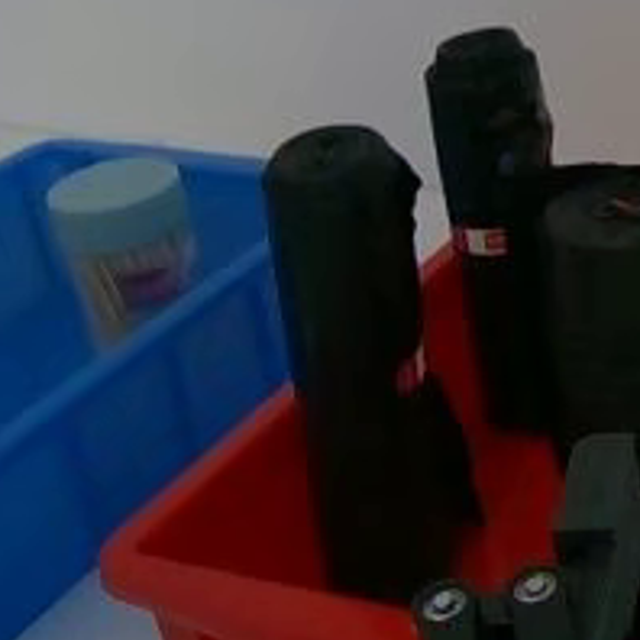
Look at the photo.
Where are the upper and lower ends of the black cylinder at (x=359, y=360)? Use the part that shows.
(x=309, y=130) and (x=411, y=600)
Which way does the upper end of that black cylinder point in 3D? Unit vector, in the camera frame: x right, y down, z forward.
(-0.20, -0.83, -0.52)
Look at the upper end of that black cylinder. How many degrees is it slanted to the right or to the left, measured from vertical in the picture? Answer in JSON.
{"direction": "left", "degrees": 12}
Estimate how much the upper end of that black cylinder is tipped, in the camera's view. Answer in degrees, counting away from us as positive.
-35
